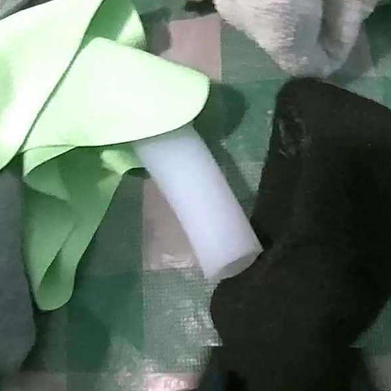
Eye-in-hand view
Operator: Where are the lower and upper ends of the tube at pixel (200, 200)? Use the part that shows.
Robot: (238, 273) and (164, 126)
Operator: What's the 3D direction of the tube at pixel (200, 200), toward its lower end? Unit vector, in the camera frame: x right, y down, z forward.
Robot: [0.44, 0.86, -0.25]
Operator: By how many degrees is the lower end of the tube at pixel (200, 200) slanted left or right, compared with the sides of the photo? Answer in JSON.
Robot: {"direction": "right", "degrees": 27}
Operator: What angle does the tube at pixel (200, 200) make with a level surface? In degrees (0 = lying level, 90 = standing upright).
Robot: 8°
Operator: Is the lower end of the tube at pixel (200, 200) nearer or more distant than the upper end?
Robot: Nearer
